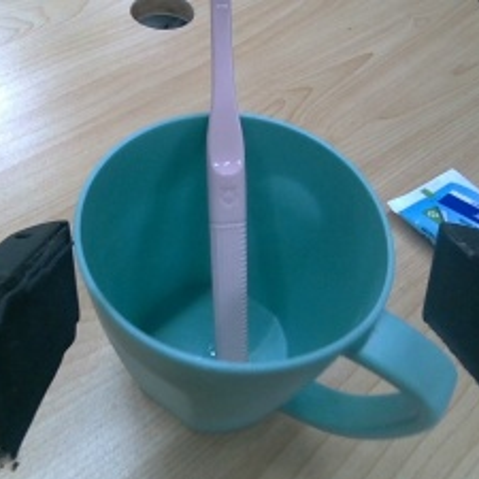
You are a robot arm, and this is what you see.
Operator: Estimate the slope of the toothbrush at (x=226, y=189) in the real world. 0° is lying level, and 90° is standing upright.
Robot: 51 degrees
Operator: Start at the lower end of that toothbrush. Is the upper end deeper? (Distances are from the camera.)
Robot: Nope
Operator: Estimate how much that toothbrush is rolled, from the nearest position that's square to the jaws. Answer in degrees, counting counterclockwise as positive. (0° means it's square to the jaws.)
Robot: 2
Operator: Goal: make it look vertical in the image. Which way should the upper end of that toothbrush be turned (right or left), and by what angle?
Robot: Turn it 2 degrees right
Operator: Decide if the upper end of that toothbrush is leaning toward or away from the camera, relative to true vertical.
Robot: Away
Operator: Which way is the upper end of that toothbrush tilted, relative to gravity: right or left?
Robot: Left
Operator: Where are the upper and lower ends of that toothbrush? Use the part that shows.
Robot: (x=218, y=0) and (x=233, y=361)
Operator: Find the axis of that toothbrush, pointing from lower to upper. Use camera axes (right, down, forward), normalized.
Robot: x=-0.03, y=-0.96, z=-0.29
